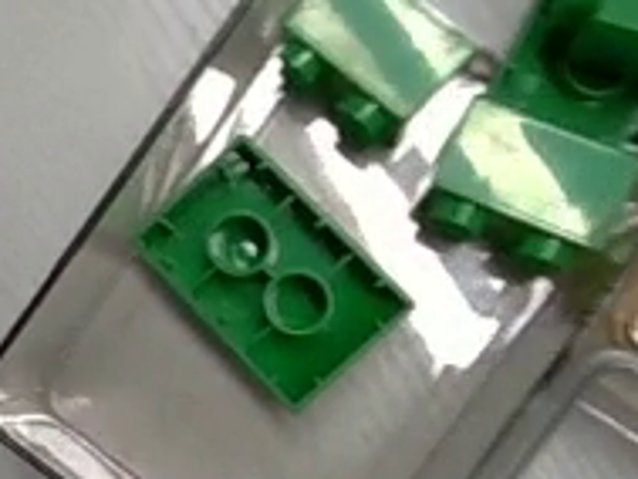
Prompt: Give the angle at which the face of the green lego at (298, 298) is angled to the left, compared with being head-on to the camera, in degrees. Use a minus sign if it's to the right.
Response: 0

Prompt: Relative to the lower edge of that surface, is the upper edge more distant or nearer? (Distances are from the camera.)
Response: more distant

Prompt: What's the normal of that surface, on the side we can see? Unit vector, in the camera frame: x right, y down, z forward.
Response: (0.01, -0.20, -0.98)

